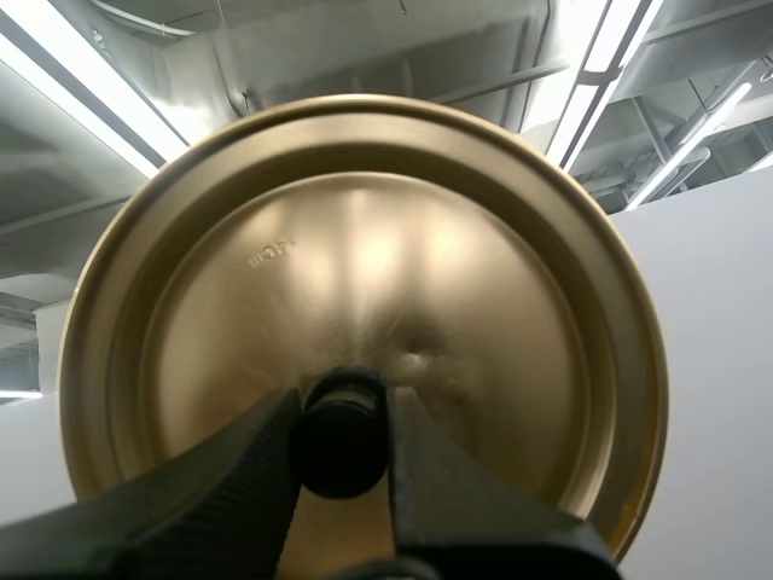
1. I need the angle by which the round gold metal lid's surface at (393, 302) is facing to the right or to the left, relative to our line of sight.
to the left by 2 degrees
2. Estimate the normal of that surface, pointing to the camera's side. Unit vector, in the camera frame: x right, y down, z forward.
(-0.05, -0.01, -1.00)
